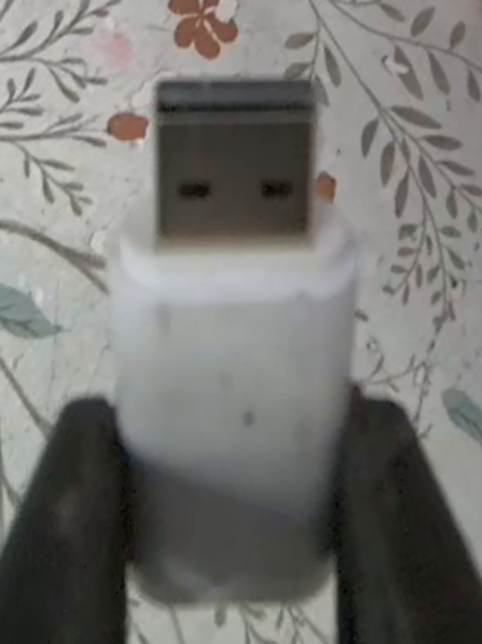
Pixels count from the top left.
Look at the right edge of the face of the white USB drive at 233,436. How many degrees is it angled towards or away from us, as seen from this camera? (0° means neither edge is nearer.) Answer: Away by 1°.
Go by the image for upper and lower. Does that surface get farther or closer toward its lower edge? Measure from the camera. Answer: Farther.
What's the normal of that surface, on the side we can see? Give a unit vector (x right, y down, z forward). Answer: x=0.02, y=0.62, z=-0.78
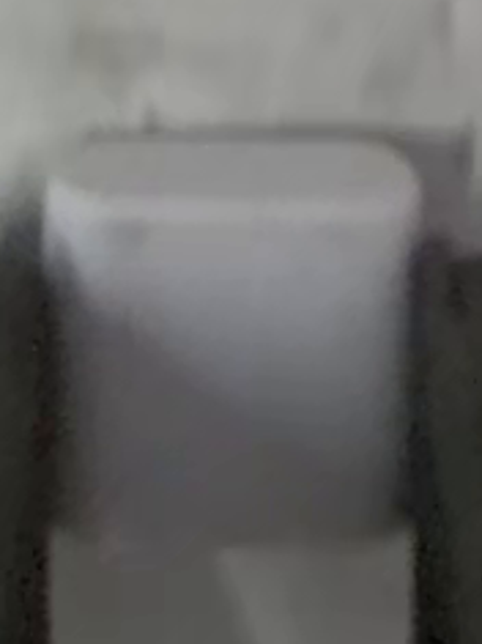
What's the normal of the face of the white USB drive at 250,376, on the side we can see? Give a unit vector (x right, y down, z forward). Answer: x=0.02, y=0.47, z=-0.88
